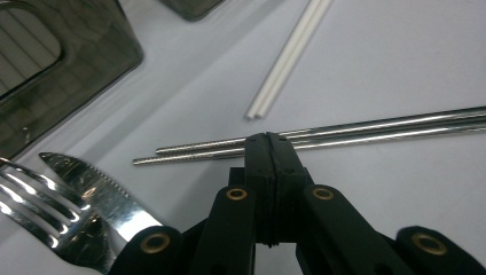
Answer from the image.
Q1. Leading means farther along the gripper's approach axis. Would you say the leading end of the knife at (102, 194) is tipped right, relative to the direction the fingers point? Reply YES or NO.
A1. NO

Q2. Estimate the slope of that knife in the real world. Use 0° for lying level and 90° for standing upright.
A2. 0 degrees.

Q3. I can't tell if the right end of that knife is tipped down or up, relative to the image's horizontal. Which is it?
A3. Down.

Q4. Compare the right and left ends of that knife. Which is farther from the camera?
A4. The left end.

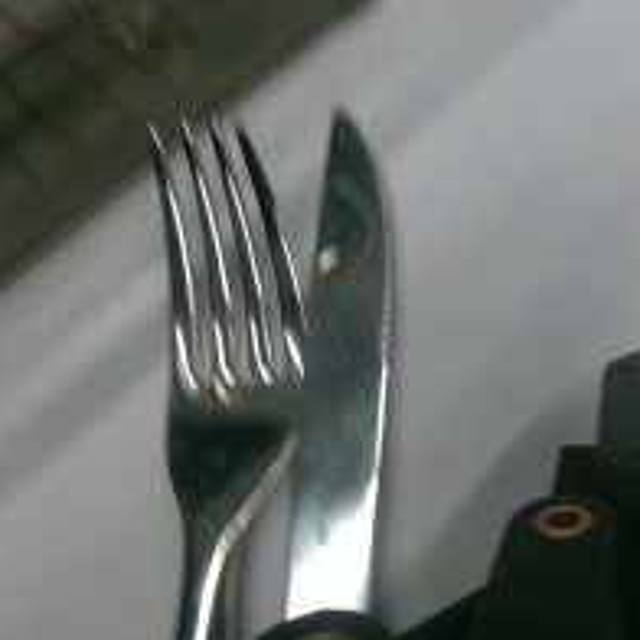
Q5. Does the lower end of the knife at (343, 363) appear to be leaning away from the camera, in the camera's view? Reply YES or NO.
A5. NO

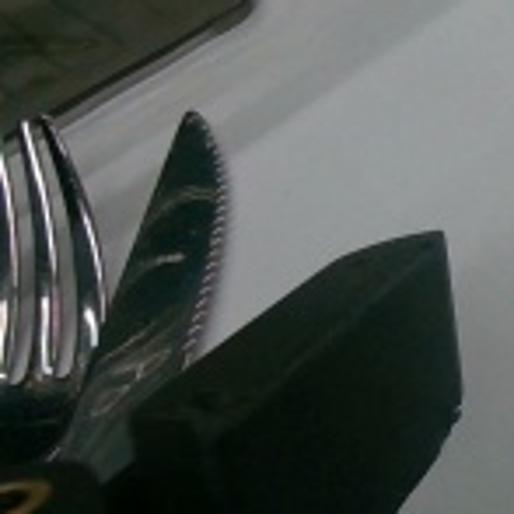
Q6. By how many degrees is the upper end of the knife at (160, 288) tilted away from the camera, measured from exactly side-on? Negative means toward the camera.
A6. 30

